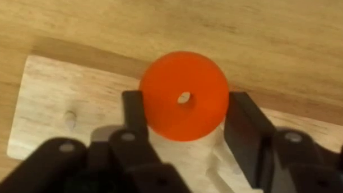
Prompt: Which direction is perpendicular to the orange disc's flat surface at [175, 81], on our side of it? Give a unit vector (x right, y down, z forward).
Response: [0.12, 0.03, -0.99]

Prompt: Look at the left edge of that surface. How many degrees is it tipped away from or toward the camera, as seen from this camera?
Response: 7° toward the camera

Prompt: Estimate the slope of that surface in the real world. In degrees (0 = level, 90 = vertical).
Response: 13°

